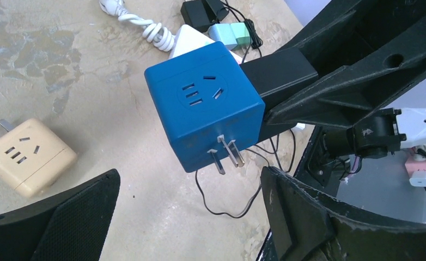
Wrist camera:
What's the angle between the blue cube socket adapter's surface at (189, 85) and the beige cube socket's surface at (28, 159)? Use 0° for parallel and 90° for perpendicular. 36 deg
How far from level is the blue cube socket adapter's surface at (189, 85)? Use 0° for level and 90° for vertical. 36 deg
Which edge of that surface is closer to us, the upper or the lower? Lower
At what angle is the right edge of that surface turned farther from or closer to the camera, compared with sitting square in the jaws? 4 deg closer
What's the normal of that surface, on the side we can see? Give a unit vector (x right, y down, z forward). (-0.03, -0.46, -0.89)
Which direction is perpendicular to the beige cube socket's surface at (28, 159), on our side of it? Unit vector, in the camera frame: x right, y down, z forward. (0.53, -0.22, -0.82)
